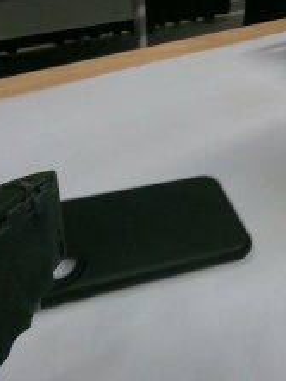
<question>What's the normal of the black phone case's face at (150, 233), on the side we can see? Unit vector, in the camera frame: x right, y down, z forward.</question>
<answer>[-0.05, -0.75, -0.66]</answer>
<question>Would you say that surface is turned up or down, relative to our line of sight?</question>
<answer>up</answer>
